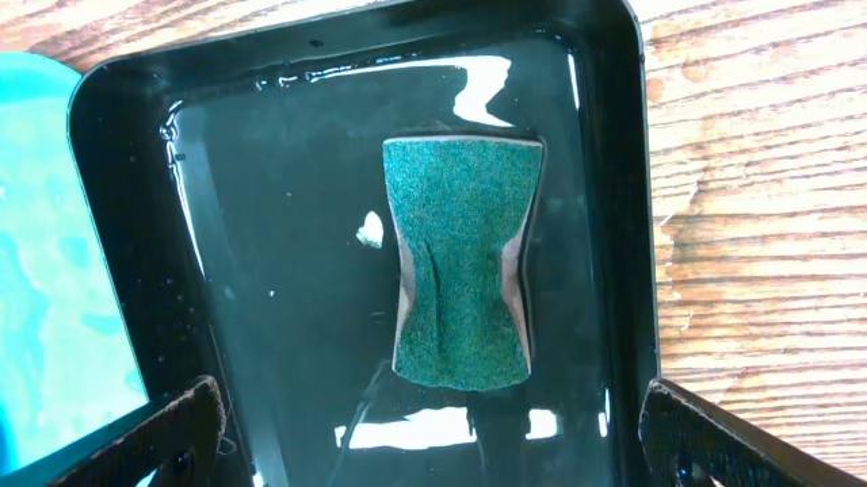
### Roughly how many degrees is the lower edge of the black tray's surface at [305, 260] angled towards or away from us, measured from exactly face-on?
away by 15°

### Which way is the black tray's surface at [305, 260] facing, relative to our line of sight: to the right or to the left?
left

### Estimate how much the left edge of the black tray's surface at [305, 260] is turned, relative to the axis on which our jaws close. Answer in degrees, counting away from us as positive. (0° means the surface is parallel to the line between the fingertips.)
5

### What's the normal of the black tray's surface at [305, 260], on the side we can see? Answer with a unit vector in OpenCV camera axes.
x=-0.09, y=0.21, z=-0.97

